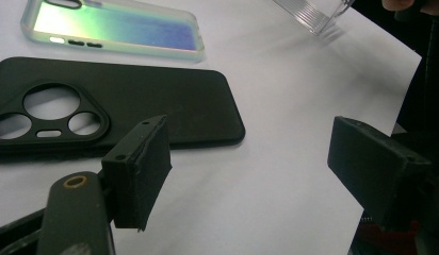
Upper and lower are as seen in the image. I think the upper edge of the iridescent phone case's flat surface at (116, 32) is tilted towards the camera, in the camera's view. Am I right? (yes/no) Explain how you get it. Normal (right, down, forward): (0.31, -0.56, -0.76)
Result: no
